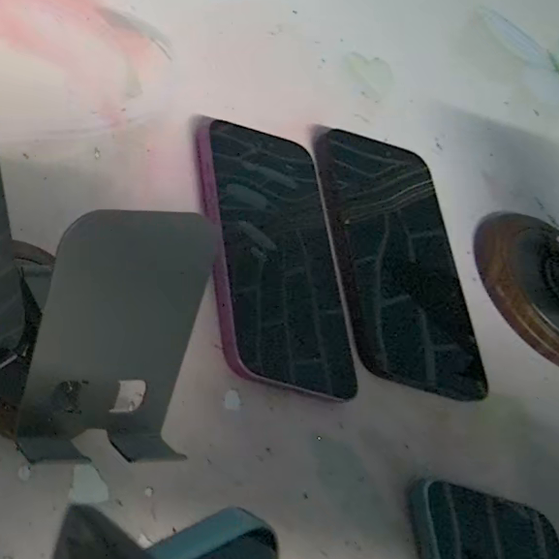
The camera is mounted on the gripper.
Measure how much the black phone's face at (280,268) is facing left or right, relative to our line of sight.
Right by 50 degrees.
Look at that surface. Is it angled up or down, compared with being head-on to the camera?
Up.
